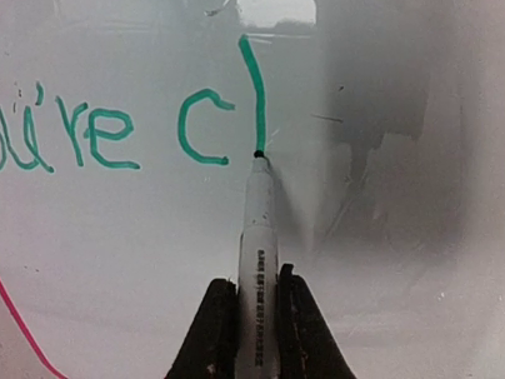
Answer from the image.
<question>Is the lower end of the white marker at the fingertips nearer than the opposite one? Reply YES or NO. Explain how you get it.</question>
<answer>Ends: lower 258,378; upper 258,151
Axis, upper to lower (right, down, forward): (-0.01, 0.55, -0.84)
Result: YES</answer>
